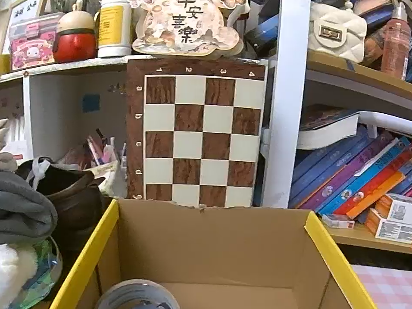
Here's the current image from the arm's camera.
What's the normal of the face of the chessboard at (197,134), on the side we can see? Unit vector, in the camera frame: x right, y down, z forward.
[0.04, 0.20, -0.98]

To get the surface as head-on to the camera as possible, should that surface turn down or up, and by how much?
turn it 8 degrees up

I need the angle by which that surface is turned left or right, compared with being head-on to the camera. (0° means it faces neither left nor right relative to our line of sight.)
1 degree right

